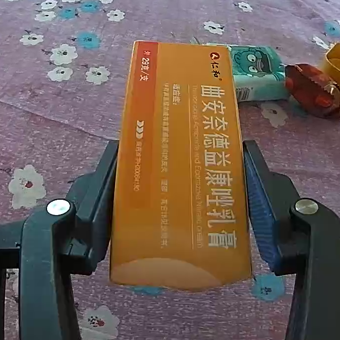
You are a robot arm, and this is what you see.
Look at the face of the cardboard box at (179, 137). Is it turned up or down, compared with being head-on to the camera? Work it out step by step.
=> Normal (right, down, forward): x=0.12, y=-0.40, z=-0.91
Result: Up
